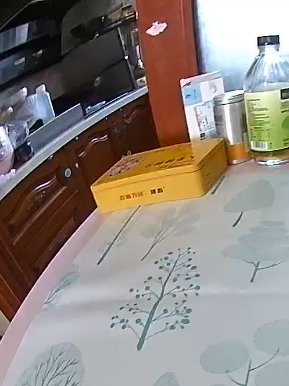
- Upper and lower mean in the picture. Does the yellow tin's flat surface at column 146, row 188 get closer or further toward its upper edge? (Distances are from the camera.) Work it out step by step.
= Normal (right, down, forward): x=-0.48, y=0.40, z=-0.78
Result: Closer
